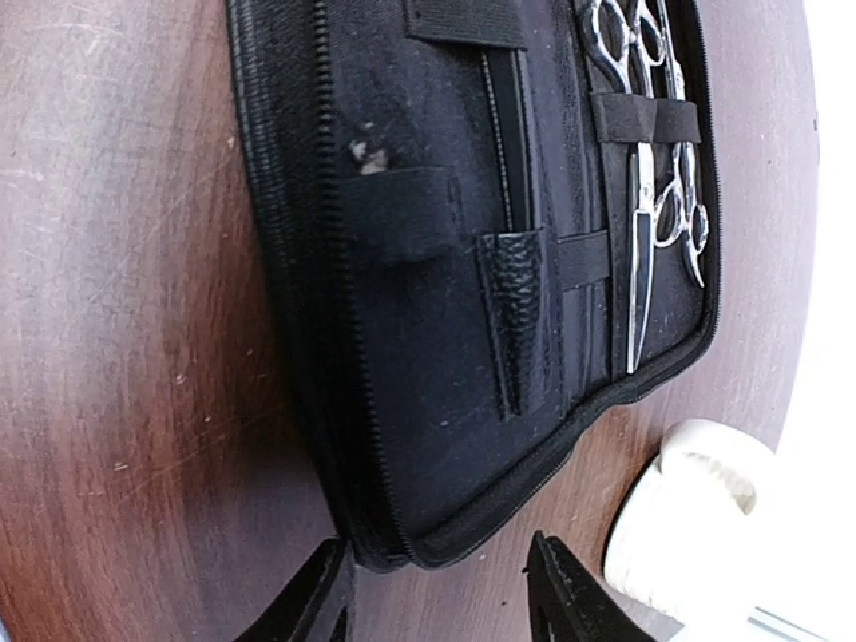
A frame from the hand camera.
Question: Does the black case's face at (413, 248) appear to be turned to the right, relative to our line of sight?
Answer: Yep.

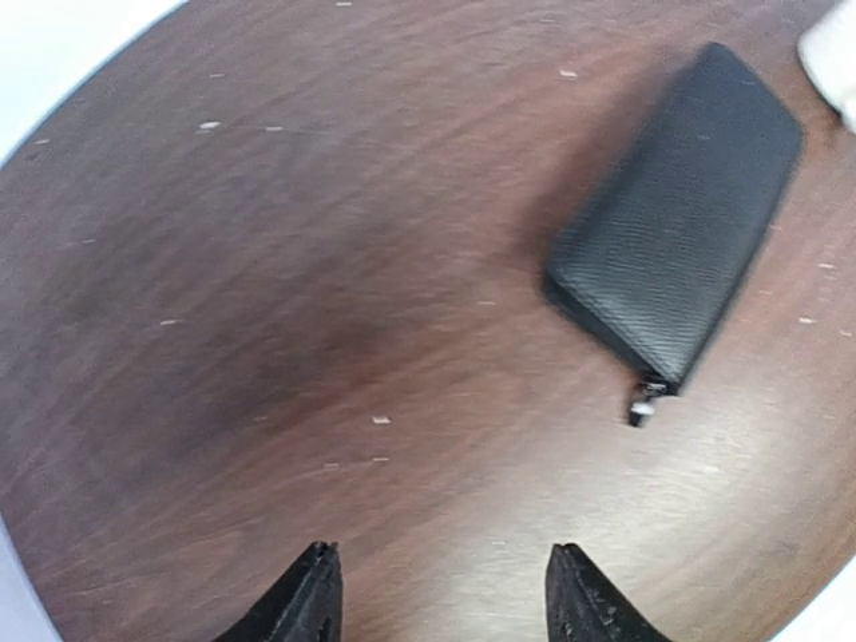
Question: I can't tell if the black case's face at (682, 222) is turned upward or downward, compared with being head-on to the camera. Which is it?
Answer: Up.

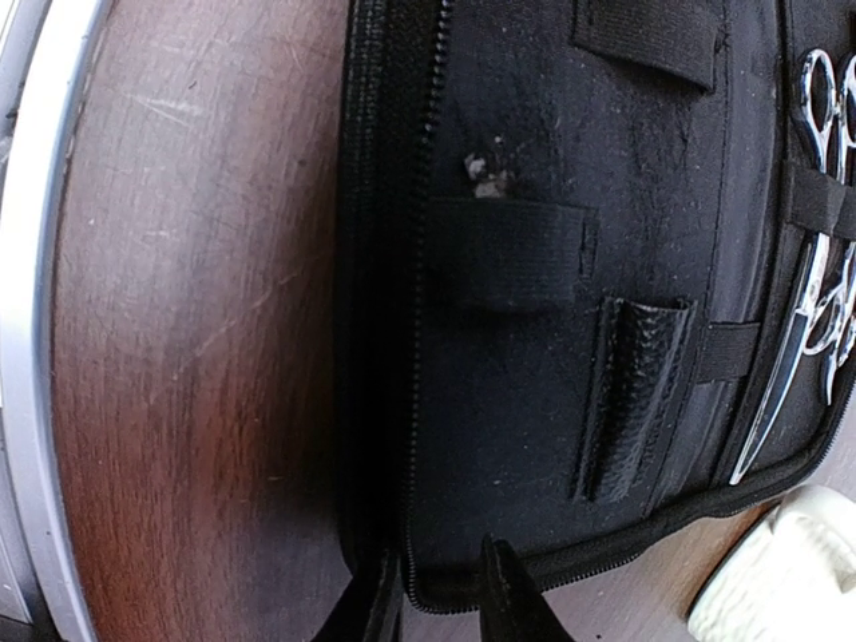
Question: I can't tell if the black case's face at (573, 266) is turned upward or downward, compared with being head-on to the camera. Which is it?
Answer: Down.

